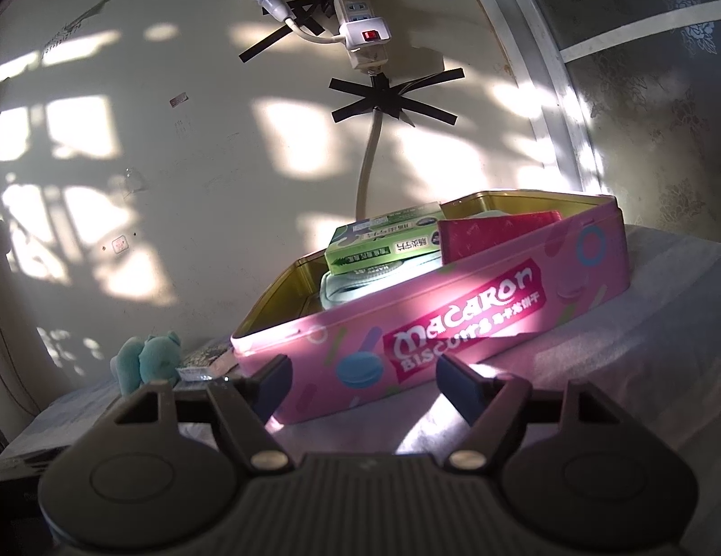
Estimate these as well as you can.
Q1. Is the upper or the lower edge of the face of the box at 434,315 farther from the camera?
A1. Lower.

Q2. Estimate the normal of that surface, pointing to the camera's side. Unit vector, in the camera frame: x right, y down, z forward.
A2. (0.03, 0.25, -0.97)

